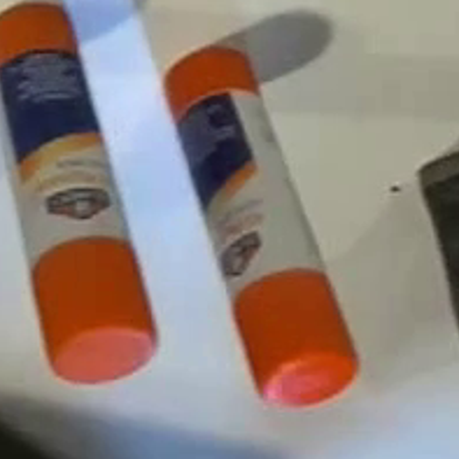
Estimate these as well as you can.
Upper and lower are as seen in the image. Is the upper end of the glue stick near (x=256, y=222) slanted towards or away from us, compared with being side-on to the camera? away from us
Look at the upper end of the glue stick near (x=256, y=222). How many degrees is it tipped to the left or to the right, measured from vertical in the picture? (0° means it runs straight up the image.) to the left by 17°
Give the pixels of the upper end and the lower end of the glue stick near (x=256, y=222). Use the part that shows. (x=202, y=49) and (x=313, y=403)
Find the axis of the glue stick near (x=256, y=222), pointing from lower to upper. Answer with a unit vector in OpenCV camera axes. [-0.23, -0.80, 0.56]
